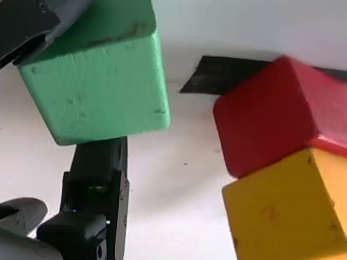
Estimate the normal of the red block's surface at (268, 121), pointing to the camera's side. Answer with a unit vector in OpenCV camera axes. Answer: [-0.74, -0.25, -0.63]
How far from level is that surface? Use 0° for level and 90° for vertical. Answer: 90 degrees
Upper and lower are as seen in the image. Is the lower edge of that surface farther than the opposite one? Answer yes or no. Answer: no
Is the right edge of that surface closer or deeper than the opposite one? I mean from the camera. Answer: closer
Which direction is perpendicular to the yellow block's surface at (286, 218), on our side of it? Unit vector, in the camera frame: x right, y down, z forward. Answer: [-0.74, -0.19, -0.64]
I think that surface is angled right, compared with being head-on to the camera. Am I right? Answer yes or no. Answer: no
